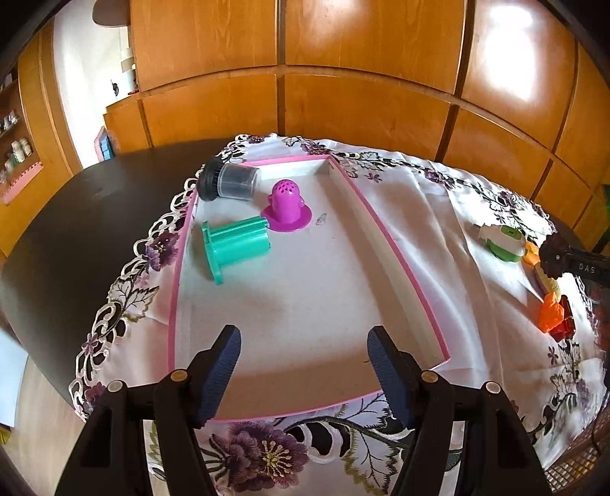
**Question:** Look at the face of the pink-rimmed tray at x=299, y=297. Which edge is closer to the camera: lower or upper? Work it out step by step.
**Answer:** Normal (right, down, forward): (0.02, -0.68, -0.73)
Result: The lower edge

